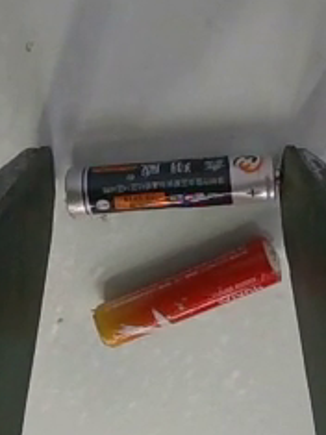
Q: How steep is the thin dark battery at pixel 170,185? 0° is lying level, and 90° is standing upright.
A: 3 degrees
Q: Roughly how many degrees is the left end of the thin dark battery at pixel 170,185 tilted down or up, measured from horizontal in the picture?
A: down by 4 degrees
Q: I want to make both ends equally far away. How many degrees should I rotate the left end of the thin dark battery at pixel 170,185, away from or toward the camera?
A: turn it toward the camera by 1 degree
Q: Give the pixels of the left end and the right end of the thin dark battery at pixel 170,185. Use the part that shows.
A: 65,192 and 275,177
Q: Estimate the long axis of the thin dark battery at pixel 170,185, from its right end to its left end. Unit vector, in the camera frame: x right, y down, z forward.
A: [-1.00, 0.07, 0.02]
